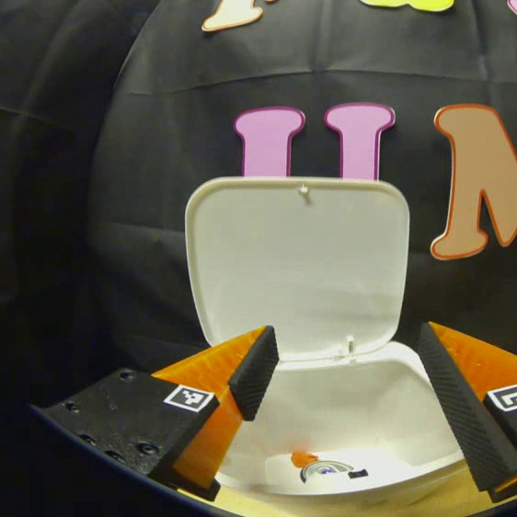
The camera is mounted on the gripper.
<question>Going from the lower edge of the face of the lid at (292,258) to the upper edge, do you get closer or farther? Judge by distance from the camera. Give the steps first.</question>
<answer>Normal (right, down, forward): x=-0.02, y=0.37, z=-0.93
Result: closer</answer>
